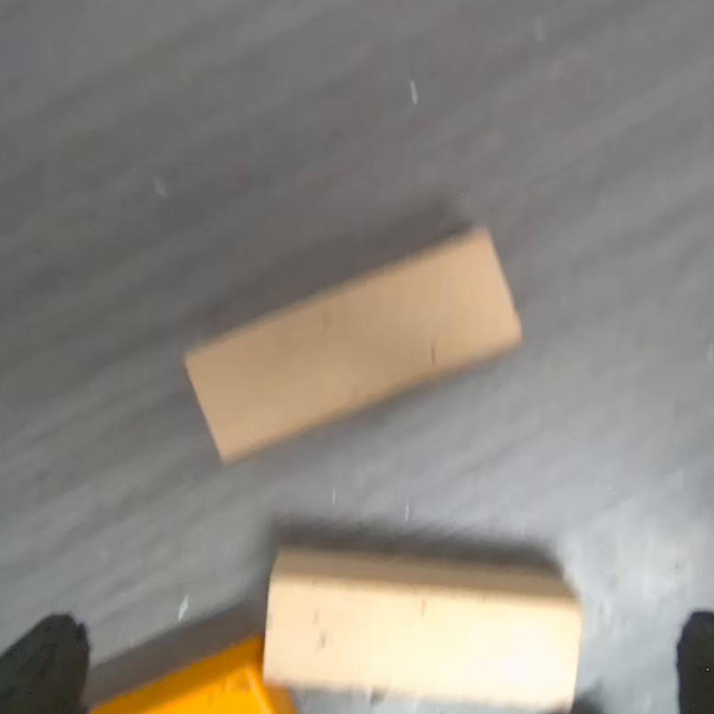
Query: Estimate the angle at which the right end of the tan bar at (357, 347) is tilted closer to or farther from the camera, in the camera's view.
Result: closer by 4 deg
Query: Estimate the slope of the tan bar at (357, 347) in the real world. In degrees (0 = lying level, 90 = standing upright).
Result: 0 deg
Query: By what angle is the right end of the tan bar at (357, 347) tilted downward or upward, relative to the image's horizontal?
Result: up by 23 deg
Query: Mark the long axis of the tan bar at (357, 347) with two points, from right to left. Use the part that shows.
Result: (507, 282) and (203, 413)
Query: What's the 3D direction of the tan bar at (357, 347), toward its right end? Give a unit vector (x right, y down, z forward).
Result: [0.93, -0.37, -0.07]
